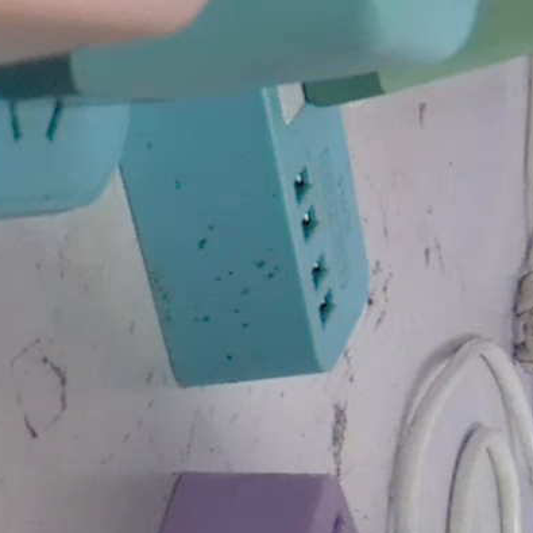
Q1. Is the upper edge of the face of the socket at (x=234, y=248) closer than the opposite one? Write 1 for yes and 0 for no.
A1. 1

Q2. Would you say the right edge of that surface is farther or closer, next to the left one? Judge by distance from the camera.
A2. Closer.

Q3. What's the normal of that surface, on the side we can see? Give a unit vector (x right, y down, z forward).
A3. x=-0.17, y=0.44, z=-0.88

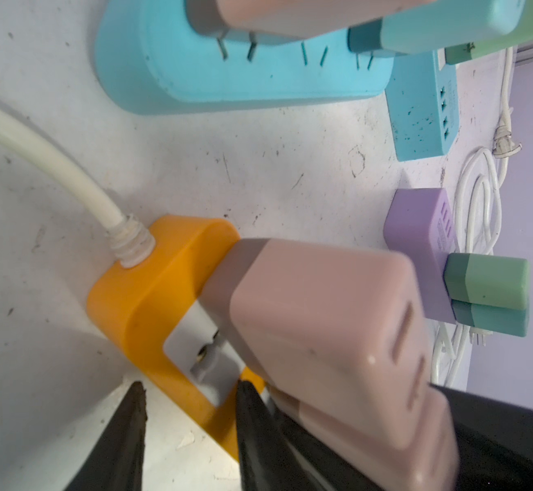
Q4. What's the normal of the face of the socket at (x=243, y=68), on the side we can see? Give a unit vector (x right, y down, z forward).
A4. x=0.78, y=0.27, z=-0.56

